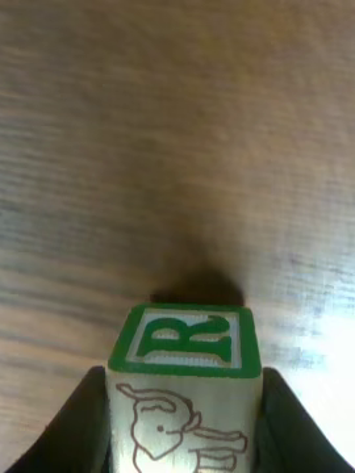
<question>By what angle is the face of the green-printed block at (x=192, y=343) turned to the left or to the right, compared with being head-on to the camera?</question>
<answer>3 degrees to the right</answer>
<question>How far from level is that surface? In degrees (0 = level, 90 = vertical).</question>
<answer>86 degrees</answer>
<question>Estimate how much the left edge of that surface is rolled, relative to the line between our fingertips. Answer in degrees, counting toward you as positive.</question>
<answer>1</answer>
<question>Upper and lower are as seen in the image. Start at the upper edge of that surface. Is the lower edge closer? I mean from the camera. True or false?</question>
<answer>true</answer>
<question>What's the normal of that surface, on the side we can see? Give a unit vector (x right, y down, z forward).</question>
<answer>x=0.02, y=-0.95, z=-0.32</answer>
